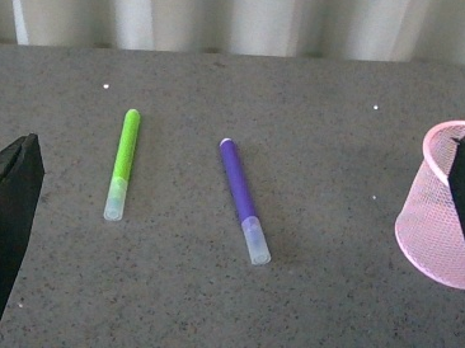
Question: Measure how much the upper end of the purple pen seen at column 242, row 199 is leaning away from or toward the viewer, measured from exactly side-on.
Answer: 39° away

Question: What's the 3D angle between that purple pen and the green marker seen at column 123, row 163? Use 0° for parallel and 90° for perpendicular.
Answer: 12°

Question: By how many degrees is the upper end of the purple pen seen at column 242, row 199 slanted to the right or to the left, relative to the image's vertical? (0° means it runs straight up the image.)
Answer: 17° left

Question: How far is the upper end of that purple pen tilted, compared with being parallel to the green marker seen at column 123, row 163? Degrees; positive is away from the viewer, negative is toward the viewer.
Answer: 0

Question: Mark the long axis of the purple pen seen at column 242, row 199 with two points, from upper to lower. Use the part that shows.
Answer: column 224, row 138 and column 262, row 264

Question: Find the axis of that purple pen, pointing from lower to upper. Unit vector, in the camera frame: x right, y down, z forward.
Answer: [-0.21, -0.72, 0.66]

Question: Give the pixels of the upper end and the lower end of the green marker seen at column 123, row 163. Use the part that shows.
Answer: column 134, row 109 and column 111, row 220

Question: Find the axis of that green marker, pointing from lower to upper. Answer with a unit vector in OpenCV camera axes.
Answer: [-0.01, -0.75, 0.66]

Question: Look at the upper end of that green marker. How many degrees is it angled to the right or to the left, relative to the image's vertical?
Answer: 12° right

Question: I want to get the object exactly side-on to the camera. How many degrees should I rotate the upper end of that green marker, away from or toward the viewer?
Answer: Turn it 42° toward the viewer

